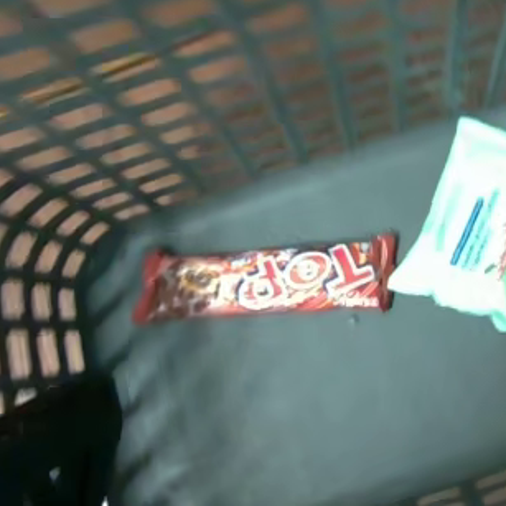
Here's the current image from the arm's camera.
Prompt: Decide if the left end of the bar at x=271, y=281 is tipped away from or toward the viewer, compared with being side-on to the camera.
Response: Away from the viewer

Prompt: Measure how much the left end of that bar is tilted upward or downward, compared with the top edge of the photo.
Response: Downward by 4°

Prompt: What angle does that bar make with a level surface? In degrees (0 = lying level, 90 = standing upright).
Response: 1°

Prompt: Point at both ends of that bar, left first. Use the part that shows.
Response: x=131, y=291 and x=399, y=272

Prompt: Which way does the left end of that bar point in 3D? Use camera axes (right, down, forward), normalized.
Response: [-0.96, 0.07, 0.28]

